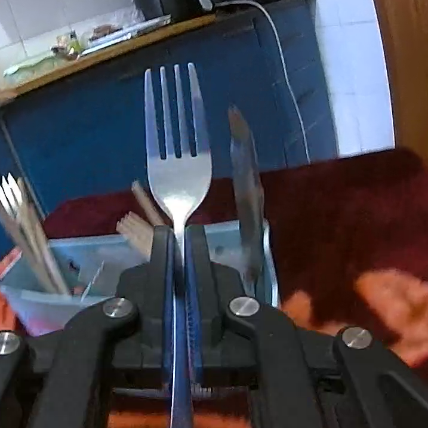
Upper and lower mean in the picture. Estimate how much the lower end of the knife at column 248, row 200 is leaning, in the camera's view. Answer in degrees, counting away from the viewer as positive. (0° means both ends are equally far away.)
28
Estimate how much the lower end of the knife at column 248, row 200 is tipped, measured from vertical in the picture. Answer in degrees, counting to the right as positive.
6
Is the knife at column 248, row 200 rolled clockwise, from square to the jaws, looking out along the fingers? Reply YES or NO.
NO
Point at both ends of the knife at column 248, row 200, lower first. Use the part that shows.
column 256, row 294 and column 238, row 105
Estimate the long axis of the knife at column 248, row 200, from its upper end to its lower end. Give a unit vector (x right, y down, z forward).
x=0.13, y=0.88, z=0.46
